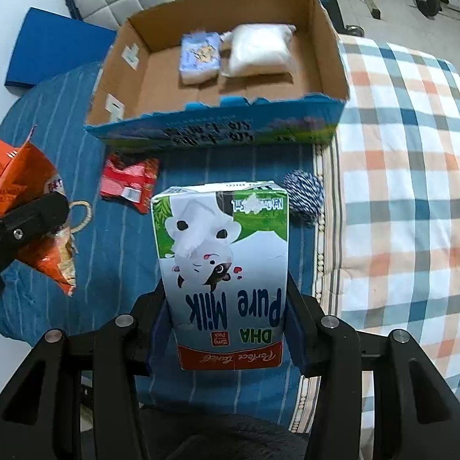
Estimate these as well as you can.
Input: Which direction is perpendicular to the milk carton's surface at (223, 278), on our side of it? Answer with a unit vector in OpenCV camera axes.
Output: [-0.04, 0.28, -0.96]
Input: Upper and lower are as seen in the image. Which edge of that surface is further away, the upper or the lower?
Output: Lower.
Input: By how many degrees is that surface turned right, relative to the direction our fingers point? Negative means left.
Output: -3
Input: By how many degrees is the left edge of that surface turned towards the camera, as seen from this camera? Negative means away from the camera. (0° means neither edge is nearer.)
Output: -4
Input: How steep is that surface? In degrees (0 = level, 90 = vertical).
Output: 24°.
